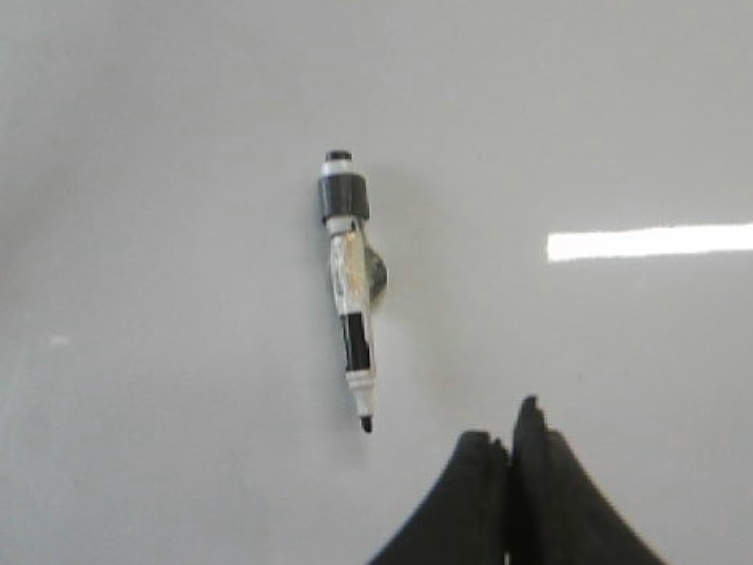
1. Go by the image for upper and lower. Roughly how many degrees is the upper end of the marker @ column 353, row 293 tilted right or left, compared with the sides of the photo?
Left by 5 deg.
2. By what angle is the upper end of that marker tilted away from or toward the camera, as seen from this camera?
Away by 2 deg.
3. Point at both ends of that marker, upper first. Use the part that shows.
column 339, row 151 and column 366, row 432
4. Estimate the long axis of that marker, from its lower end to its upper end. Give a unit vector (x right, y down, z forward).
x=-0.09, y=-0.99, z=0.05
